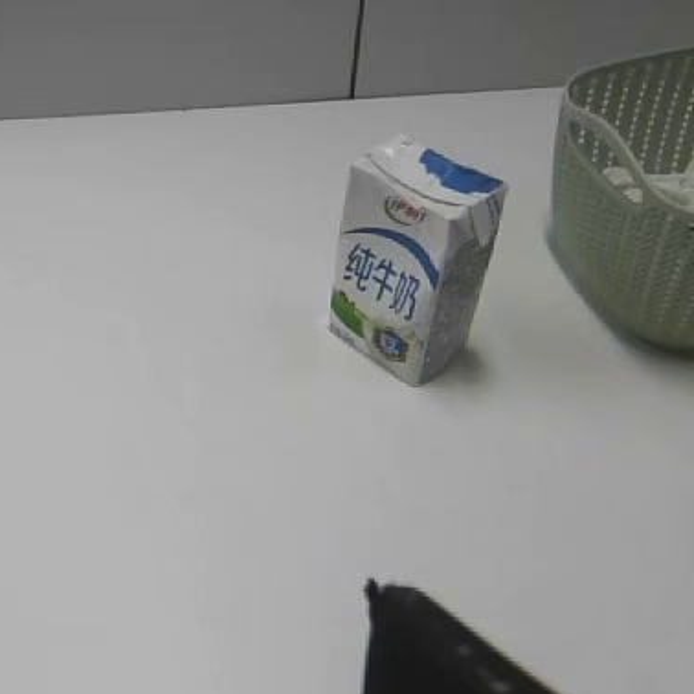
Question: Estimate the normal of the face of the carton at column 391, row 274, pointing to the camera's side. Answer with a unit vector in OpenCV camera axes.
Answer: [-0.67, 0.43, -0.61]

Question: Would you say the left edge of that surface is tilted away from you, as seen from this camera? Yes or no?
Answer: Yes.

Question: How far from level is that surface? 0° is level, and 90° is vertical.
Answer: 87 degrees.

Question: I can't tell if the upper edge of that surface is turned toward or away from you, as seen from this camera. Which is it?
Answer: Toward.

